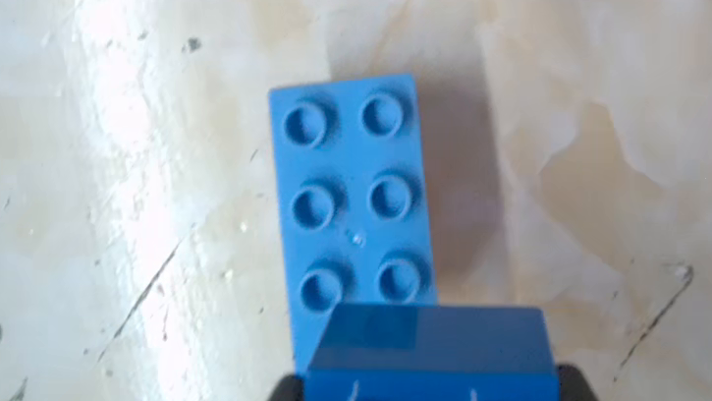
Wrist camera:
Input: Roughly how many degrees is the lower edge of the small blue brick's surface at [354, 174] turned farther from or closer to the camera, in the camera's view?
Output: Farther by 6°.
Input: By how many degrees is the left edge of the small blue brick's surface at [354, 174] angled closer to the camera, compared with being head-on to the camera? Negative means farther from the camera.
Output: -6
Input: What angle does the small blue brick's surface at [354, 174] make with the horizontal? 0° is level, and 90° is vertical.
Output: 2°.
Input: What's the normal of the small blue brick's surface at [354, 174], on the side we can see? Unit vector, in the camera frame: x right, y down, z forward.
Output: (-0.11, 0.14, -0.99)
